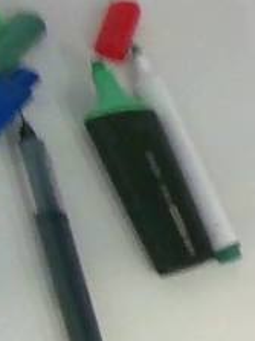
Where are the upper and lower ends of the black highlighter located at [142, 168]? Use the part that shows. [94, 62] and [186, 267]
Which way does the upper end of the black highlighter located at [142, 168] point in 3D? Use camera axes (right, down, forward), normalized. [-0.32, -0.91, 0.26]
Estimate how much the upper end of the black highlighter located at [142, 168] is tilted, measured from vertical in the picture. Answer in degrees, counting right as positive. -24
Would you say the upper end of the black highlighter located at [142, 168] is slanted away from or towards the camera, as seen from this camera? Away.
